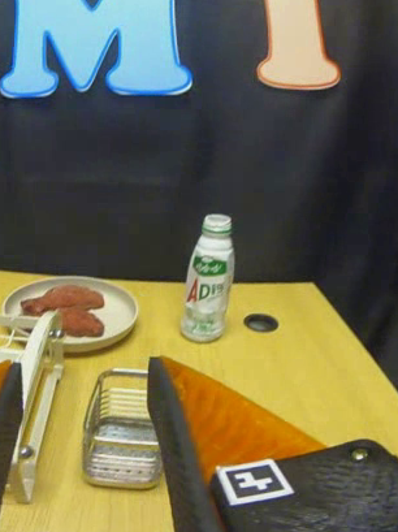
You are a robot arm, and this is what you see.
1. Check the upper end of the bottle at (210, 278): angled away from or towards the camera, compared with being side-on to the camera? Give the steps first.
Ends: upper (217, 214); lower (200, 342)
Axis, lower to upper (right, down, forward): (0.09, -0.95, -0.30)
Result: Towards the camera.
